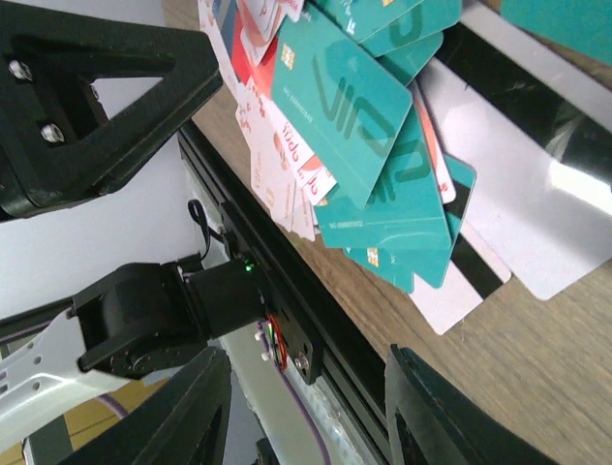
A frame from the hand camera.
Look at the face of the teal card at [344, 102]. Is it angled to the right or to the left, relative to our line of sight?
Left
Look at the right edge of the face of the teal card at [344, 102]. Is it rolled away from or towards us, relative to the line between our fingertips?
Towards
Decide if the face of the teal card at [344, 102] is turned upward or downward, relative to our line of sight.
Down
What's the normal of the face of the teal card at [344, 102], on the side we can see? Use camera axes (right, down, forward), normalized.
(-0.85, 0.28, -0.45)
